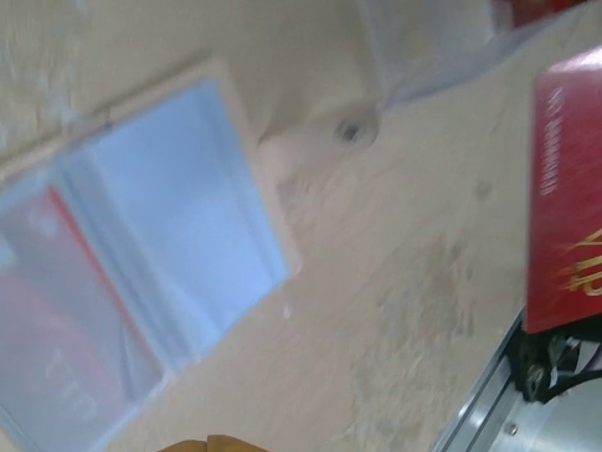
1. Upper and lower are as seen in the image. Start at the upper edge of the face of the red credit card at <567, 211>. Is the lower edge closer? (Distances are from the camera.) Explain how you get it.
Normal (right, down, forward): [0.12, 0.53, -0.84]
Result: nope
